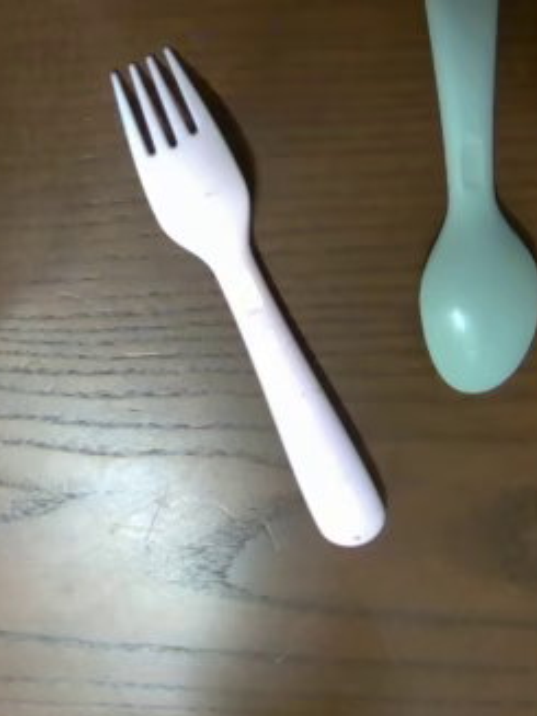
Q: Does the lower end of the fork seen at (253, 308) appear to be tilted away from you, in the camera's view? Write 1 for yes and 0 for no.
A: 1
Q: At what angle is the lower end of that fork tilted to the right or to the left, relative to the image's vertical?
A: To the right by 25°
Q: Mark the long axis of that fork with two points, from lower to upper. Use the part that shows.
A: (361, 544) and (139, 59)
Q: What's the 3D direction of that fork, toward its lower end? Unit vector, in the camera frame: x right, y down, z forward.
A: (0.39, 0.85, 0.35)
